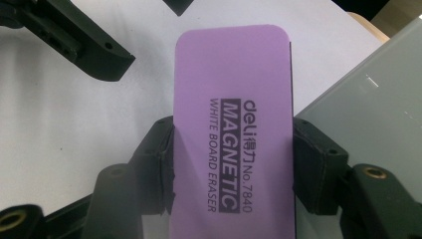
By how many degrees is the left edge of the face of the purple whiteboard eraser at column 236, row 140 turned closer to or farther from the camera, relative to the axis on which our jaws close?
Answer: 9 deg farther
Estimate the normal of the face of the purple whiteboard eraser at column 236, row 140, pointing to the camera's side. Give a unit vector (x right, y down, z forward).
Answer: x=-0.15, y=-0.06, z=-0.99
